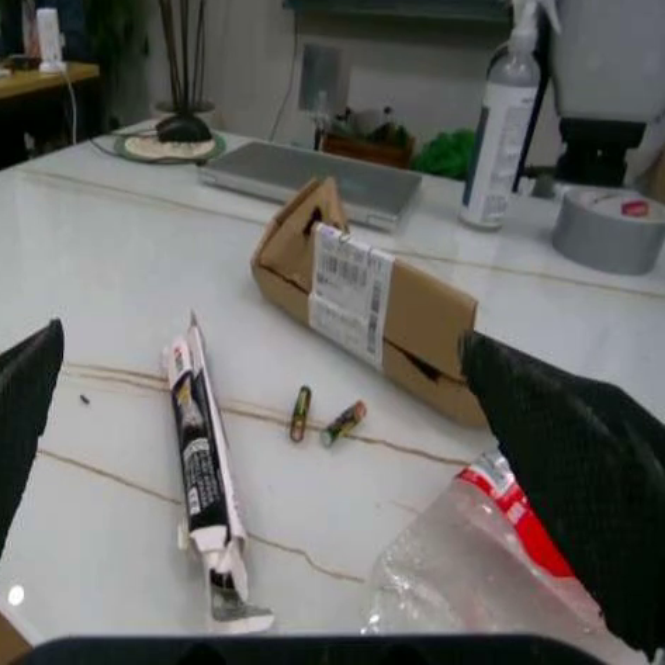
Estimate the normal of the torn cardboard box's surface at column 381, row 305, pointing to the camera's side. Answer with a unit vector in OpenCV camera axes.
[-0.63, 0.26, -0.73]
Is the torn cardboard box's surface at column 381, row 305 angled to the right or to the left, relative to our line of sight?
left
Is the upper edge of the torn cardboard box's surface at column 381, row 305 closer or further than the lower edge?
closer
